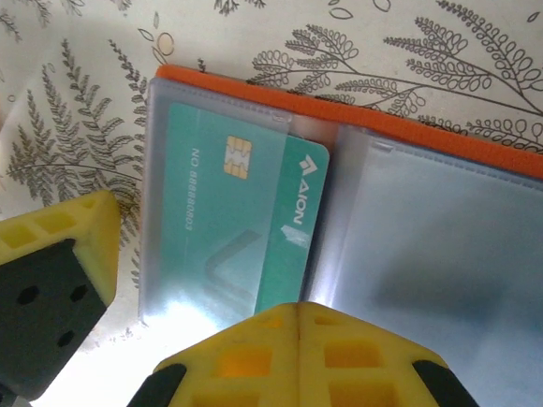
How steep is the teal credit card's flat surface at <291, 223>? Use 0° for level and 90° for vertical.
3 degrees.
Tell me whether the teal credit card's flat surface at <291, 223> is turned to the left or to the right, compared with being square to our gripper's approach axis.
To the left.
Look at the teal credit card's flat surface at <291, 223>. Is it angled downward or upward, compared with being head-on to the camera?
Downward.
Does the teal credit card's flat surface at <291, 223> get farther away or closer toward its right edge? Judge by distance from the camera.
Closer.
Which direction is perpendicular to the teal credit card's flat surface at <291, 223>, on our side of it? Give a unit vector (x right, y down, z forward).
[-0.53, 0.30, -0.79]
